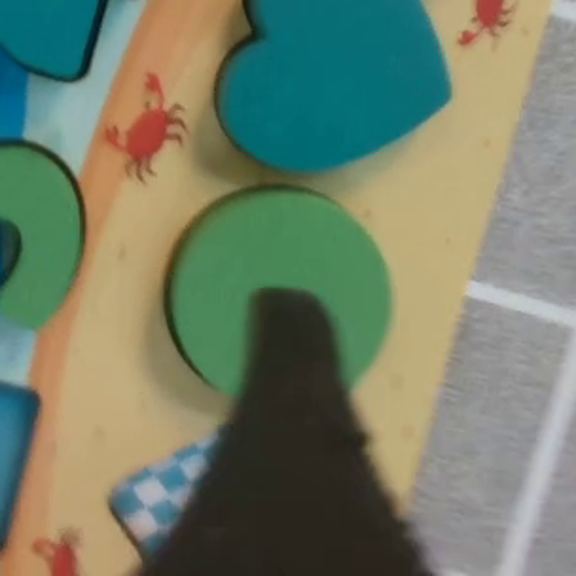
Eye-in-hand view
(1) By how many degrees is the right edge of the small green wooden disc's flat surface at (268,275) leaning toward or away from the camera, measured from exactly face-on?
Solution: 10° away
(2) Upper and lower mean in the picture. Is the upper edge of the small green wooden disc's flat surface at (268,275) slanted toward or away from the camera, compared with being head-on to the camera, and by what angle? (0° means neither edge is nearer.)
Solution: 14° toward
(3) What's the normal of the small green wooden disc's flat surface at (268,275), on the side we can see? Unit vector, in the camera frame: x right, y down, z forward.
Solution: x=0.18, y=0.25, z=-0.95
